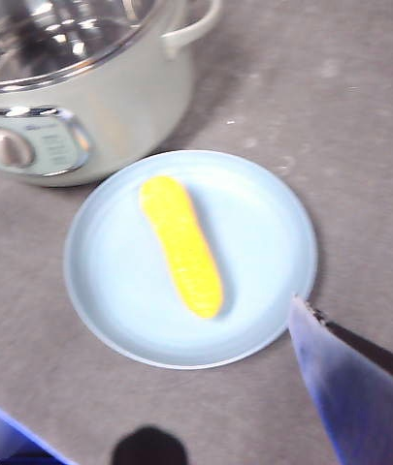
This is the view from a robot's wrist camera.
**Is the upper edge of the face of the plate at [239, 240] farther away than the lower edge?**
Yes

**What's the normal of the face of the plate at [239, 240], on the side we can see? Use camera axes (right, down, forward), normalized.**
[-0.07, -0.52, -0.85]

